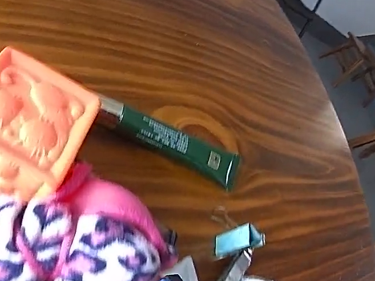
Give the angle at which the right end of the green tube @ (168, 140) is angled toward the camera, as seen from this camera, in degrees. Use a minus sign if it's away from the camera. -28
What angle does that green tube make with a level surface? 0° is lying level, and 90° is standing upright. 0°
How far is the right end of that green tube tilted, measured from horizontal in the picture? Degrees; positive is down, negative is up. 26
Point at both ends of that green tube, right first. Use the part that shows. (238, 177) and (96, 107)
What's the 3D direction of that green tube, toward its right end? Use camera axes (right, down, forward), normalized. (0.79, 0.39, 0.48)
